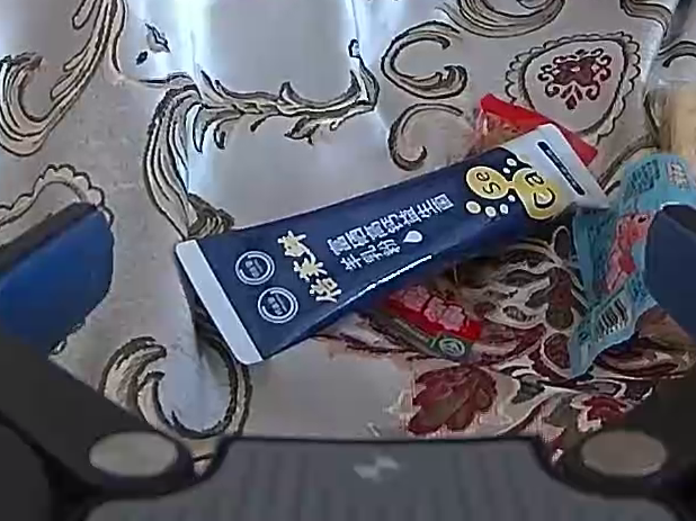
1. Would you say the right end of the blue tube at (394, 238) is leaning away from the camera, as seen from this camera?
yes
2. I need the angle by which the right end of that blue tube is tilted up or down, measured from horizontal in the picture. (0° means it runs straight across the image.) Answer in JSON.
{"direction": "up", "degrees": 22}
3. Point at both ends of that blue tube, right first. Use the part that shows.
(586, 154) and (198, 314)
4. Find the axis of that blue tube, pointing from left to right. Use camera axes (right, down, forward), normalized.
(0.82, -0.34, 0.46)
